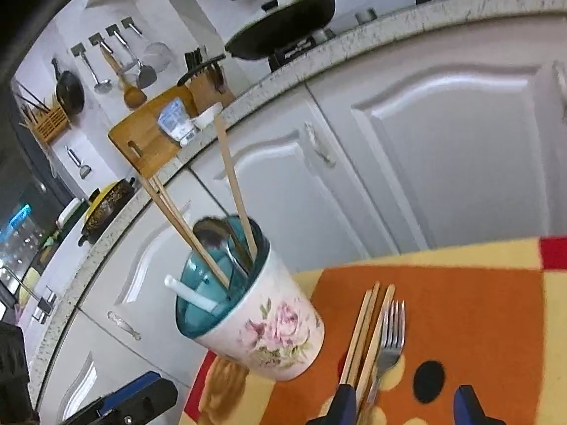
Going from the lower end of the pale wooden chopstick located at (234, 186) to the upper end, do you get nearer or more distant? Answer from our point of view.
Nearer.

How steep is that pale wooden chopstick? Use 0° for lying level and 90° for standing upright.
67 degrees.

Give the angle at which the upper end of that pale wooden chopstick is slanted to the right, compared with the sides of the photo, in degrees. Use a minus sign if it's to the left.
-15

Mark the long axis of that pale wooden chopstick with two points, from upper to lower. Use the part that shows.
(217, 113) and (257, 259)

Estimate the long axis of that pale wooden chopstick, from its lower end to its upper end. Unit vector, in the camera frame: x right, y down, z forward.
[-0.22, -0.87, -0.43]

